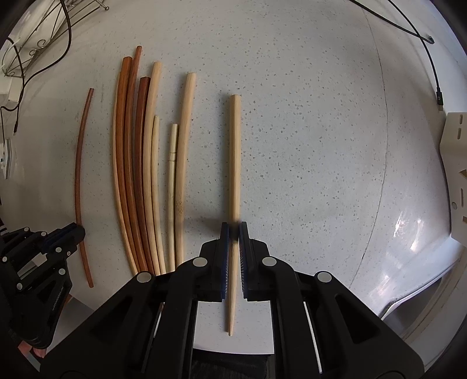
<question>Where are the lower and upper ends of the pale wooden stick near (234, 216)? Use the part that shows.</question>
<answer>(231, 335) and (236, 94)</answer>
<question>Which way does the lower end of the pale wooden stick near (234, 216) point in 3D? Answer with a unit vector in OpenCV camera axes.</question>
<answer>[-0.02, 0.97, 0.23]</answer>
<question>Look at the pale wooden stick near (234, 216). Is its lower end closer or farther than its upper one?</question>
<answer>Farther</answer>
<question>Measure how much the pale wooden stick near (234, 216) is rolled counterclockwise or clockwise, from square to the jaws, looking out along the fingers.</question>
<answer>Clockwise by 1°</answer>
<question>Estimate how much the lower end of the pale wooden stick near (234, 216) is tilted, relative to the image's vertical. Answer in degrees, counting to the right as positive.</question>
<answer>-1</answer>
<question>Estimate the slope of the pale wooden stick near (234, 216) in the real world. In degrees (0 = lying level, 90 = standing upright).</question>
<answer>1°</answer>
